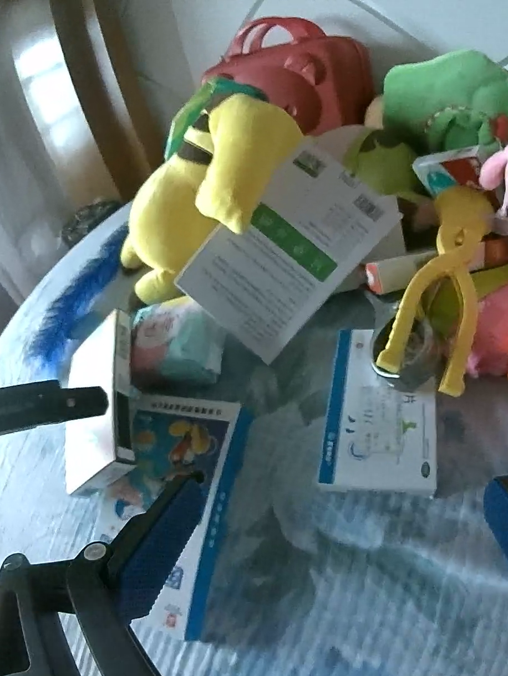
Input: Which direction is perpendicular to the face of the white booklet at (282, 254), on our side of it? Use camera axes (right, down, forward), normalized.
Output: [-0.13, 0.09, -0.99]
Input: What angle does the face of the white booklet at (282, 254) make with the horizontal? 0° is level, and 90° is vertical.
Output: 48 degrees
